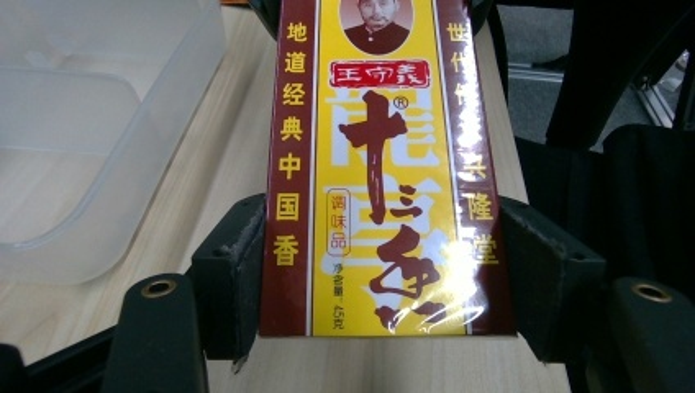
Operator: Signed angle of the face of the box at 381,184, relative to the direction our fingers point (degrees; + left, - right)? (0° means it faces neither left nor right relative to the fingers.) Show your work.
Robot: Normal (right, down, forward): x=-0.03, y=-0.27, z=-0.96
Fingers: x=0.00, y=-0.30, z=0.95
Result: 2
